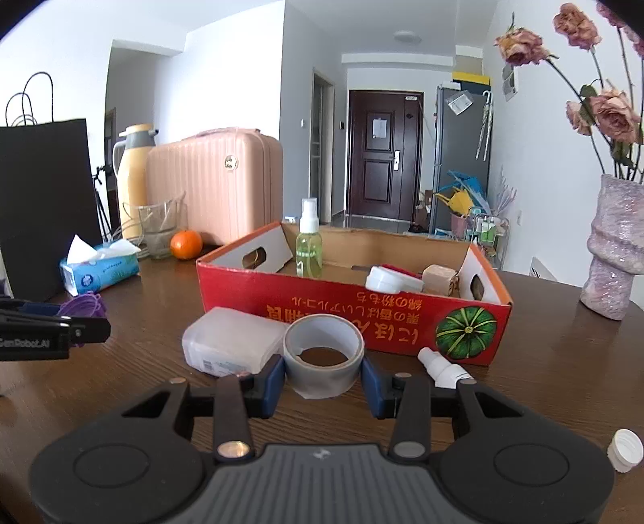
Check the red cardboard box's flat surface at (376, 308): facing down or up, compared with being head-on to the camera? Down
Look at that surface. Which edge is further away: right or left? The left edge
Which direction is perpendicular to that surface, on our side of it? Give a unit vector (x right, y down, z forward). [-0.28, 0.36, -0.89]
